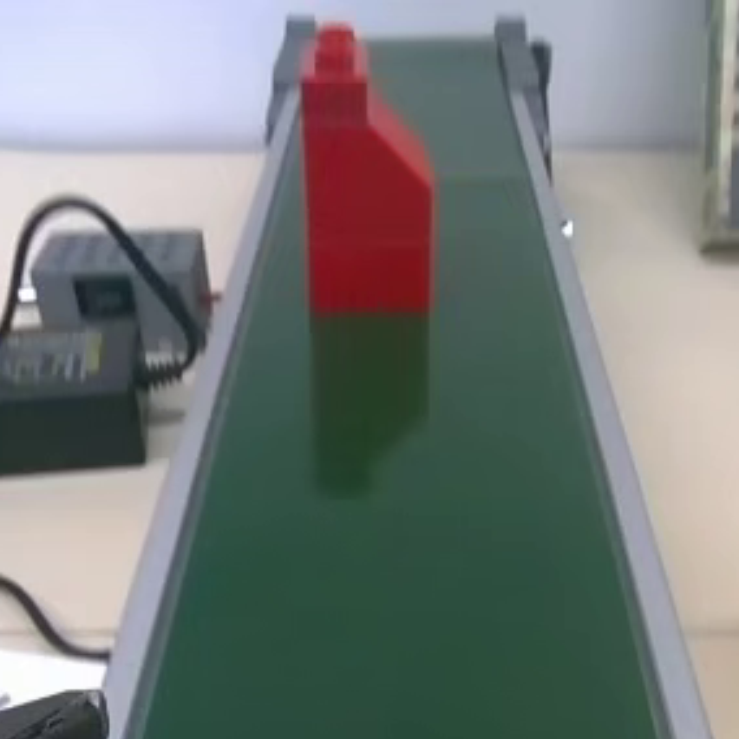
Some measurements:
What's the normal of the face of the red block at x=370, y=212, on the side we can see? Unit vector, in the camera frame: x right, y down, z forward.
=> x=0.02, y=0.49, z=-0.87
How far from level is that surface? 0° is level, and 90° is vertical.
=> 88 degrees
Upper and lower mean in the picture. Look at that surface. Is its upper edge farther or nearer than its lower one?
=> Nearer
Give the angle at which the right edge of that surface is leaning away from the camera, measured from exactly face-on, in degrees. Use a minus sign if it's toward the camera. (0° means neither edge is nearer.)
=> 1
